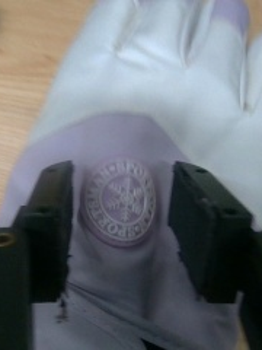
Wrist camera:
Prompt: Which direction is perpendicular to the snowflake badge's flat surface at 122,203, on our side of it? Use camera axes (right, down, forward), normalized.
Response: (0.02, -0.21, -0.98)

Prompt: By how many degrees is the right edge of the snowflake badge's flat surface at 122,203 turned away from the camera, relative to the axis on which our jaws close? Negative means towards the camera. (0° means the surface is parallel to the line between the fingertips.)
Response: -6

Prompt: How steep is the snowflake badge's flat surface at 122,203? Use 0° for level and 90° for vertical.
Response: 11°

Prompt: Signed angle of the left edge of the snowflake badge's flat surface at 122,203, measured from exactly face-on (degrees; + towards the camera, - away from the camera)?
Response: 0

